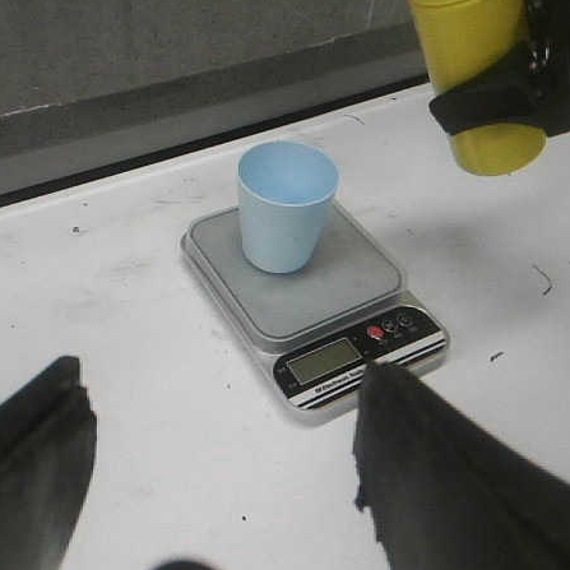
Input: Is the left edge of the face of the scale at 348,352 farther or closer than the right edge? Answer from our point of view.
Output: Closer
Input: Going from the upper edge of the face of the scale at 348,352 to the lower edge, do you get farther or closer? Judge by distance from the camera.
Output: Closer
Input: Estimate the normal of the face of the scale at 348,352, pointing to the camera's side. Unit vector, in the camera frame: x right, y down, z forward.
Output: [0.18, -0.58, -0.80]
